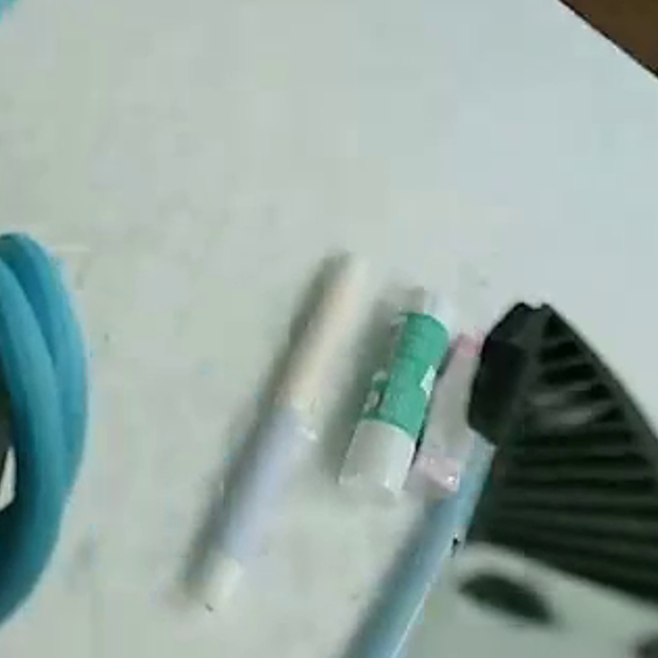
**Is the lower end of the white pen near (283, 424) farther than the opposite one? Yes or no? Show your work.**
Ends: lower (202, 603); upper (360, 259)
Axis, upper to lower (right, down, forward): (-0.36, 0.77, -0.52)
Result: No

